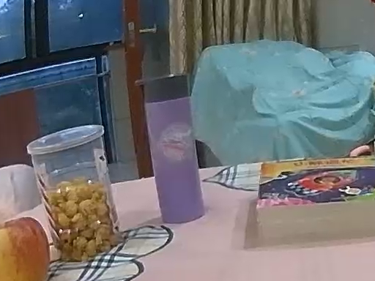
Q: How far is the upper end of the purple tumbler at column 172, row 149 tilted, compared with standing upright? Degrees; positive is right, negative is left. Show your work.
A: Ends: upper column 163, row 76; lower column 185, row 222
Axis, lower to upper (right, down, forward): [-0.16, -0.98, -0.11]
Up: [-0.13, -0.98, -0.15]
Result: -2
